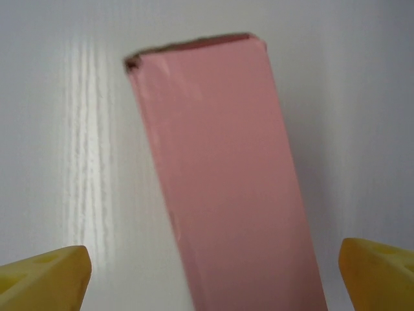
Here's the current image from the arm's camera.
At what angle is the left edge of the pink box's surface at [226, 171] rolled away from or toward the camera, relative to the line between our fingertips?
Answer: 5° toward the camera
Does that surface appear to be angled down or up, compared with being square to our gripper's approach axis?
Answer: up
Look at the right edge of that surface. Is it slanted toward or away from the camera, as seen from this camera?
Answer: away from the camera
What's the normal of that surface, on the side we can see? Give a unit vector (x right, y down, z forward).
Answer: x=0.07, y=0.03, z=-1.00
